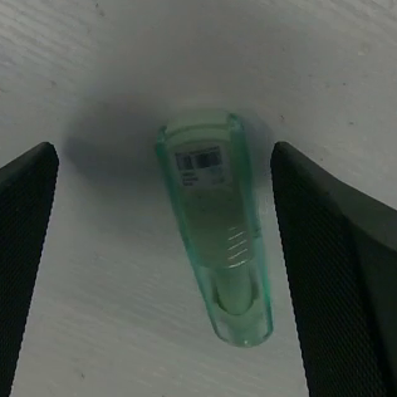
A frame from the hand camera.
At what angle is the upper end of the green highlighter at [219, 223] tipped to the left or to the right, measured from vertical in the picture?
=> Left by 11 deg.
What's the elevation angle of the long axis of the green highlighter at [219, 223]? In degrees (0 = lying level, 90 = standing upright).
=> 6 deg.
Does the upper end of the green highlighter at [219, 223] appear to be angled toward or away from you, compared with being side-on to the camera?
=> Toward.
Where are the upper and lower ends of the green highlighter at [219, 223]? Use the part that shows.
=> [196, 111] and [243, 348]
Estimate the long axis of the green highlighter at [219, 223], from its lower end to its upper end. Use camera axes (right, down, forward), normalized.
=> x=-0.17, y=-0.82, z=-0.55
